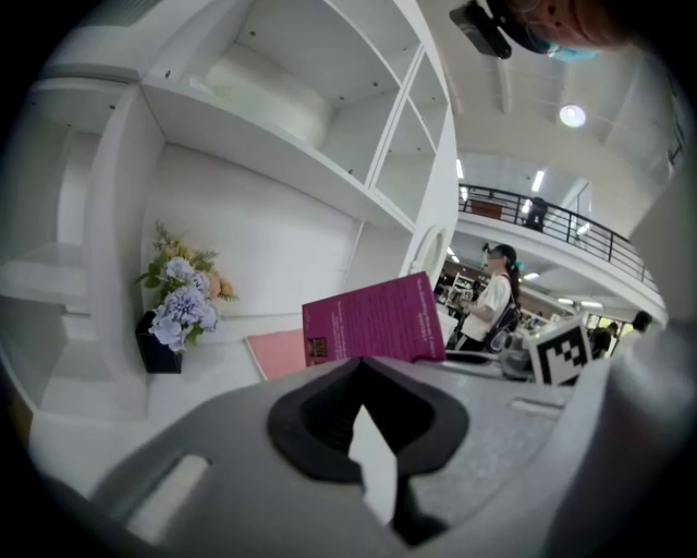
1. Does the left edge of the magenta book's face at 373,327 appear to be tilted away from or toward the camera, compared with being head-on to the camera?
away from the camera
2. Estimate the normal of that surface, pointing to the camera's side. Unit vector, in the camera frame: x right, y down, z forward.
x=-0.52, y=-0.18, z=-0.83
